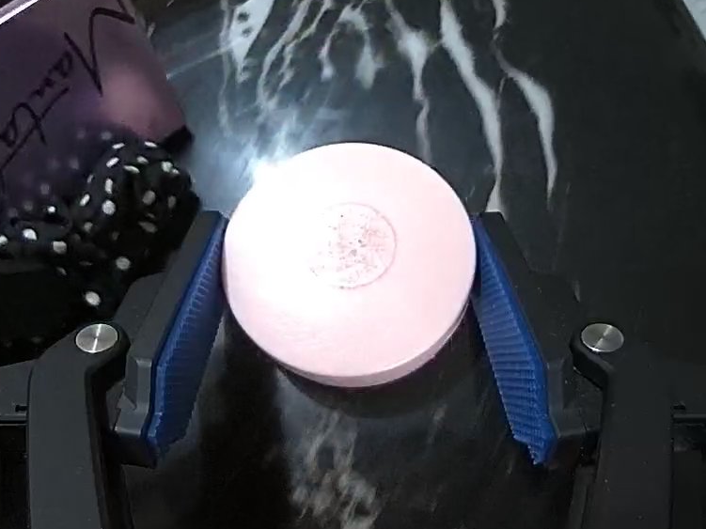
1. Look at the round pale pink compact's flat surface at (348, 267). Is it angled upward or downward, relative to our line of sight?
up
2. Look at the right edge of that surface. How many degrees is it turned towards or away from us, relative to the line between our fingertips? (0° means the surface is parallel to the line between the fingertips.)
5 degrees towards
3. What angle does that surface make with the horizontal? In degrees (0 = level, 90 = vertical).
1 degree
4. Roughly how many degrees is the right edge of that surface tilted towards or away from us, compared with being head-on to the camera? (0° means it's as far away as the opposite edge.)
5 degrees towards
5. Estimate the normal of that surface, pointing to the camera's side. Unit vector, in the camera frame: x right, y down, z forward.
x=-0.08, y=-0.33, z=-0.94
